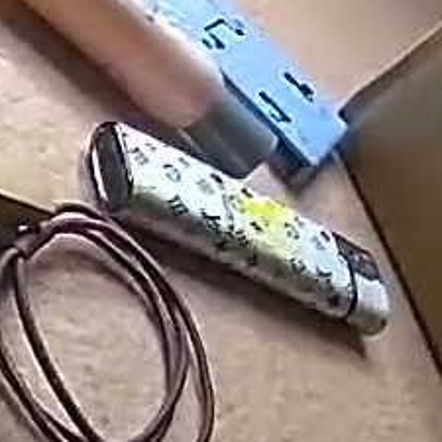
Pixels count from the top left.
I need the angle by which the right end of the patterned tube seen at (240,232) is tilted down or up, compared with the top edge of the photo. Down by 27°.
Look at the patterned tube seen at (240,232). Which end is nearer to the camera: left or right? The left end.
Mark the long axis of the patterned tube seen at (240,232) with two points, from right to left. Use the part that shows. (392,313) and (83,157)
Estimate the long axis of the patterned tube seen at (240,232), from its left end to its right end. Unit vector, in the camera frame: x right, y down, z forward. [0.71, 0.34, 0.62]
